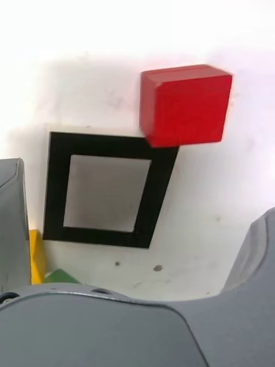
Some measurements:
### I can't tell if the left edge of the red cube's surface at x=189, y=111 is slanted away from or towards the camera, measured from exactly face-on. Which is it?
towards the camera

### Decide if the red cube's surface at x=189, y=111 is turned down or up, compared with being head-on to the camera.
down

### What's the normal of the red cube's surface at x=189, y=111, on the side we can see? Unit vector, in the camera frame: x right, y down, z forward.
(0.18, 0.44, -0.88)

